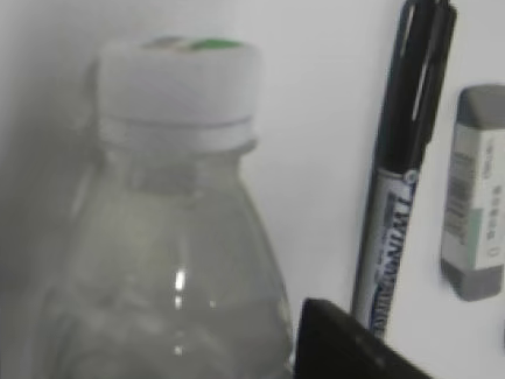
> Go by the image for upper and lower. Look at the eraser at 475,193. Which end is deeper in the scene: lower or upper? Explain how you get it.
Ends: upper 483,85; lower 468,300
Axis, lower to upper (right, down, forward): [-0.07, -0.93, -0.36]
Result: Lower
